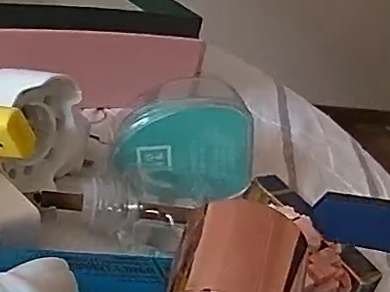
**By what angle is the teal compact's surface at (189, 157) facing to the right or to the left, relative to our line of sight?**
13 degrees to the right

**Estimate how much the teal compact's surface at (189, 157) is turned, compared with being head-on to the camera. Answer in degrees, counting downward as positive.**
22

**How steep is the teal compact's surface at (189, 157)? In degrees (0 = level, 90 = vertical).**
80 degrees

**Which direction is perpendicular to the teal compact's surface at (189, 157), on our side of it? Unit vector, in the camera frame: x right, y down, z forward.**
(0.22, 0.35, -0.91)

